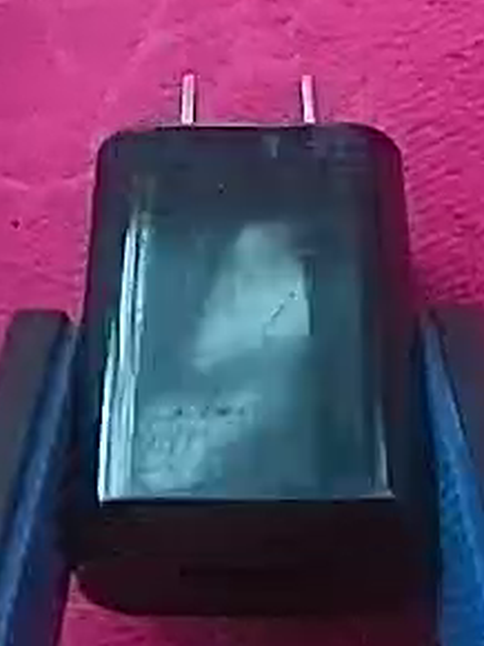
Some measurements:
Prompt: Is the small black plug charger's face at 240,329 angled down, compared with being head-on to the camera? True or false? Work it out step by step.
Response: Normal (right, down, forward): x=-0.06, y=-0.60, z=-0.79
Result: false

